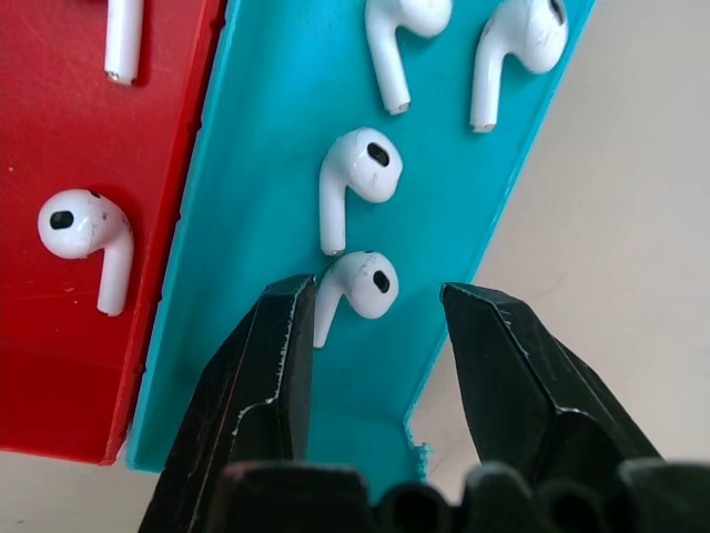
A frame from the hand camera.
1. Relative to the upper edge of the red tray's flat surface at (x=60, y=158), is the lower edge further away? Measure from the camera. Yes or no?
Yes
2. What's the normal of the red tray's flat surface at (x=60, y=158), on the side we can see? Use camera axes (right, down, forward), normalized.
(0.10, 0.33, -0.94)
